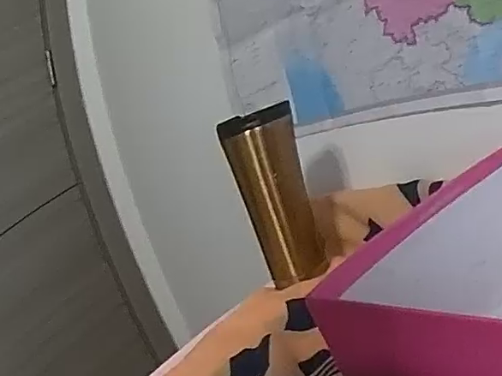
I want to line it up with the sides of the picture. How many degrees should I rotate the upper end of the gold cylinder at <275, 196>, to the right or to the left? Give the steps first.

Ends: upper <251, 110>; lower <304, 282>
Result: turn it to the right by 17°

